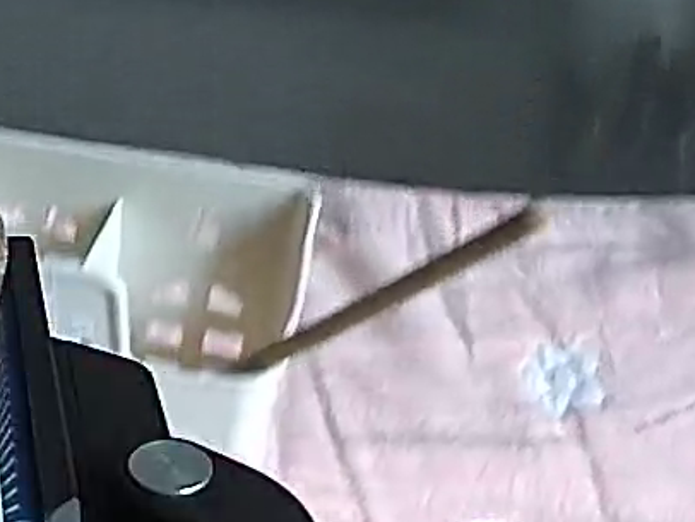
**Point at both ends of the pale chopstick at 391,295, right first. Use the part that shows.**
541,211 and 236,372

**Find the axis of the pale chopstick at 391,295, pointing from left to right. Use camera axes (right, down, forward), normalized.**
x=0.57, y=-0.32, z=-0.75

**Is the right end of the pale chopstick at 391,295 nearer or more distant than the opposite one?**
Nearer

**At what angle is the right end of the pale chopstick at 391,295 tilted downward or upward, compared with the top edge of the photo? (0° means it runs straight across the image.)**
28 degrees upward

